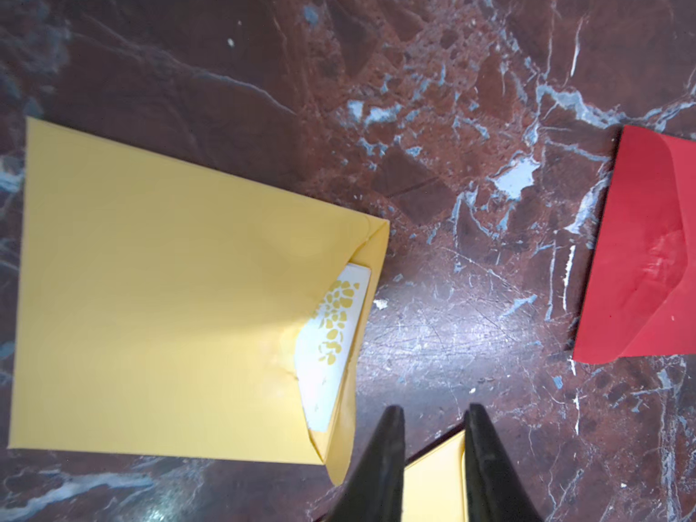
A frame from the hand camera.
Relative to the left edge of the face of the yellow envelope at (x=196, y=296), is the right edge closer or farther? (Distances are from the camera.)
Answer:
closer
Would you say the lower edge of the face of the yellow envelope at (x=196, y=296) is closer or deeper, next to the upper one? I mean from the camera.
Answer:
deeper
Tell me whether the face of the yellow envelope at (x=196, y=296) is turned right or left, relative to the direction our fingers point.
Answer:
right
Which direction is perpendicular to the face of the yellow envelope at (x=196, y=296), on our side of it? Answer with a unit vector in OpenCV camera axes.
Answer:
[-0.08, 0.27, -0.96]
